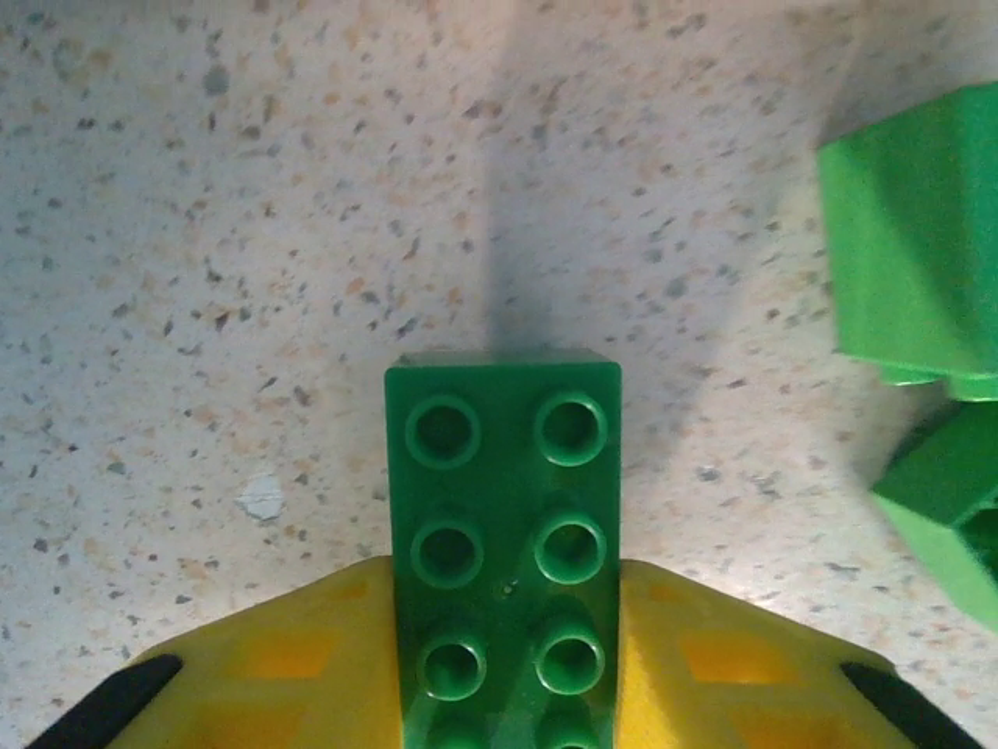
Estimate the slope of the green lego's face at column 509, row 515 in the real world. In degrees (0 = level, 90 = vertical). 3 degrees.
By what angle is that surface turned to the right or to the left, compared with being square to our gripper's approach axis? Right by 2 degrees.
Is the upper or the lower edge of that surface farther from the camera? Lower.
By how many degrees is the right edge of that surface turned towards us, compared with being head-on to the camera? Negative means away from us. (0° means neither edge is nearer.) -2
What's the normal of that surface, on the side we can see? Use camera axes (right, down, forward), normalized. [0.02, 0.09, -1.00]
